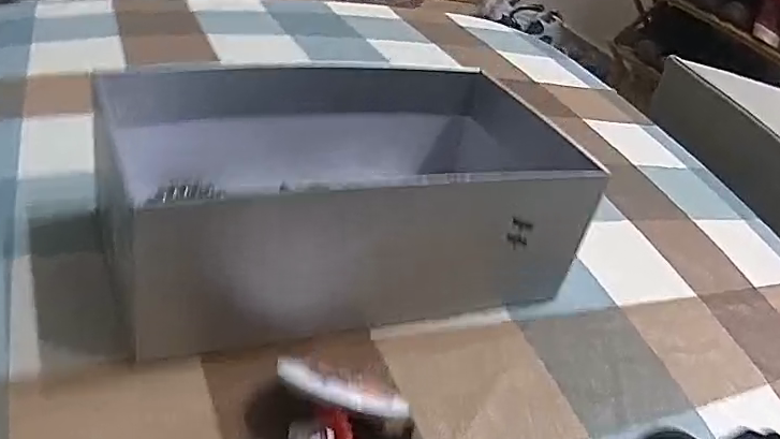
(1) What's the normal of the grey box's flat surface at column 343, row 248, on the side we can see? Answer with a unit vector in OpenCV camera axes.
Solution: x=0.44, y=0.57, z=-0.69
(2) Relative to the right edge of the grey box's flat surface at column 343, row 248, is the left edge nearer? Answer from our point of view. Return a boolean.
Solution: True
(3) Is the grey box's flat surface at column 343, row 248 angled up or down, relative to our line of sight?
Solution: Down
